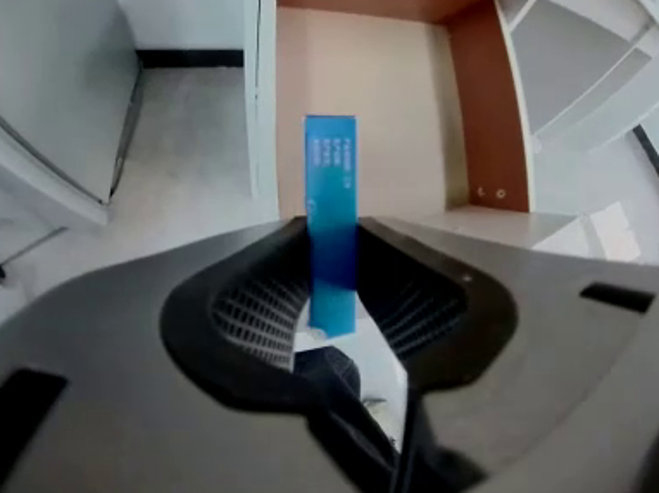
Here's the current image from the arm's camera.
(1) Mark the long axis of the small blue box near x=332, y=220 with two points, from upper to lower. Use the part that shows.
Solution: x=328, y=115 and x=337, y=335
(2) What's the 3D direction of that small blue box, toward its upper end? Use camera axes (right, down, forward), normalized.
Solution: (-0.04, -0.89, -0.44)
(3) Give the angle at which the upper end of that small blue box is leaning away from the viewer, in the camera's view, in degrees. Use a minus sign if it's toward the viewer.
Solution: -25
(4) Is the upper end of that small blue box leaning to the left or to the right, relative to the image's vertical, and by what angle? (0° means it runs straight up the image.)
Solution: 2° left
